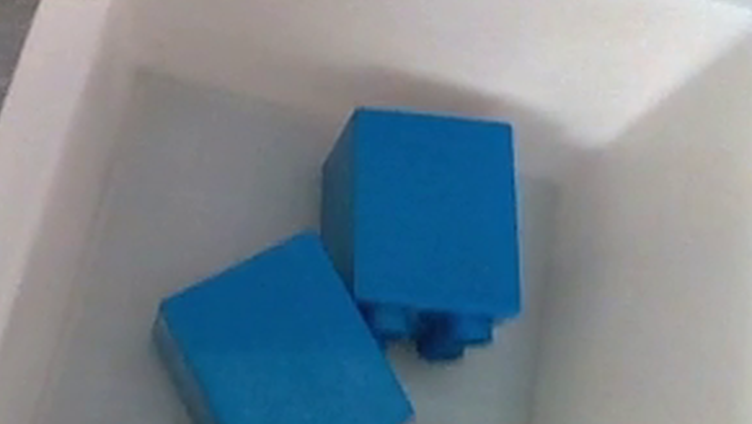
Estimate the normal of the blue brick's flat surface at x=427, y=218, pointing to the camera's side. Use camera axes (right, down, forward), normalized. [0.26, -0.31, -0.92]
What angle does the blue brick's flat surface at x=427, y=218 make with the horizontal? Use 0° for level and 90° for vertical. 0°.
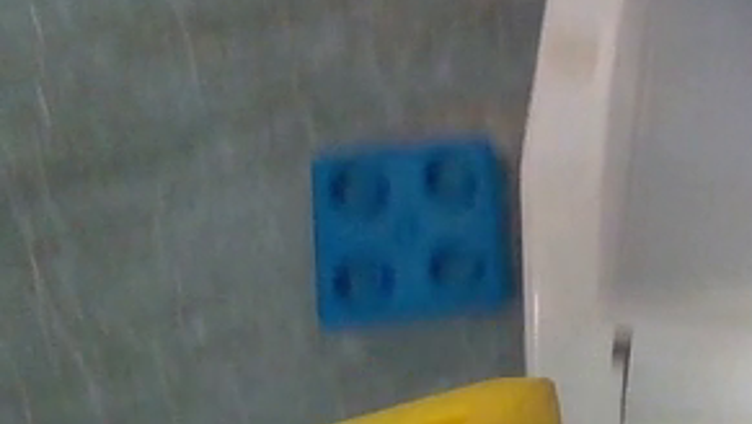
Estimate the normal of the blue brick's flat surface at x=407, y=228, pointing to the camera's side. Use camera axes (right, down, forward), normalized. [-0.26, -0.02, -0.96]
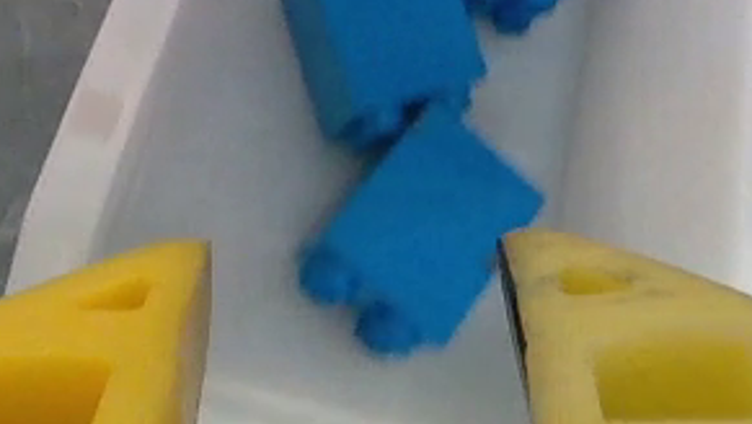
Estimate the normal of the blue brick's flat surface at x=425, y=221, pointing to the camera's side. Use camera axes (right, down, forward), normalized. [0.24, -0.11, -0.96]
